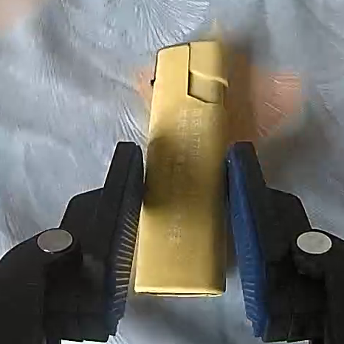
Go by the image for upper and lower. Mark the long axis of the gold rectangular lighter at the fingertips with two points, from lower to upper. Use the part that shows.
176,295 and 193,39
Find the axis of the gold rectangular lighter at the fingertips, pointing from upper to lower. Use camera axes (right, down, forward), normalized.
x=-0.07, y=0.87, z=-0.48
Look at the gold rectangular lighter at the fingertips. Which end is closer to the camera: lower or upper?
lower
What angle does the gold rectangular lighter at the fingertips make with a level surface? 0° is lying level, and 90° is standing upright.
8 degrees
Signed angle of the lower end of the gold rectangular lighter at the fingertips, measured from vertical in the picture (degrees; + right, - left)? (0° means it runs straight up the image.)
-4
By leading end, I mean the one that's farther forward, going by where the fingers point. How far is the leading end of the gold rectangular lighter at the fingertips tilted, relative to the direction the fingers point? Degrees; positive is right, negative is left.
4
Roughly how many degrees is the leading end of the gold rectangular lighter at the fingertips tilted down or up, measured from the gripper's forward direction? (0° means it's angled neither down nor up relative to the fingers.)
up by 29 degrees
